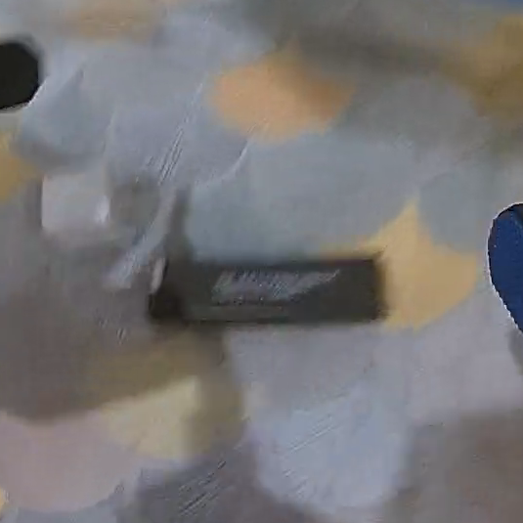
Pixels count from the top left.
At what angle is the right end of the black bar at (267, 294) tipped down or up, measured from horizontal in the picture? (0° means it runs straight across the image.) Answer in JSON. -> {"direction": "up", "degrees": 1}
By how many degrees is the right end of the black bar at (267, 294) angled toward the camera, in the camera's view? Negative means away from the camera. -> 4
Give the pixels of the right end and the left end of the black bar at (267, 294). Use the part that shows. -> (386, 288) and (148, 293)
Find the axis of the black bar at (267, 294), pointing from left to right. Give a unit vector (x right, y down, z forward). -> (1.00, -0.02, -0.08)
